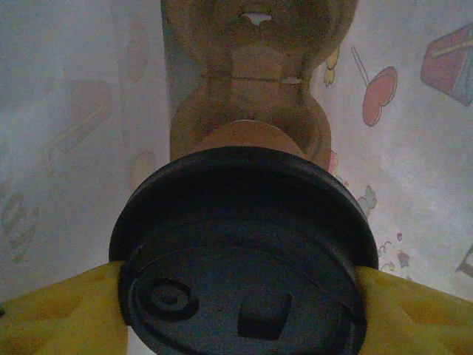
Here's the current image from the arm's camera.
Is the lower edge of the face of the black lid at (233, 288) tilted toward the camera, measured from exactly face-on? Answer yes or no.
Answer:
No
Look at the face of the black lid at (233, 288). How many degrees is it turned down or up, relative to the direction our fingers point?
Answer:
Down by 2 deg
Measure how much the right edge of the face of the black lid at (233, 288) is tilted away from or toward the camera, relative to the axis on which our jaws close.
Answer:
Toward by 3 deg
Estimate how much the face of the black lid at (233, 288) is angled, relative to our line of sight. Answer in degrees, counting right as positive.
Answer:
-7
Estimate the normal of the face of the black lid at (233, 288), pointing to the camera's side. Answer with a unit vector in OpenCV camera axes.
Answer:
[-0.08, 0.49, -0.87]
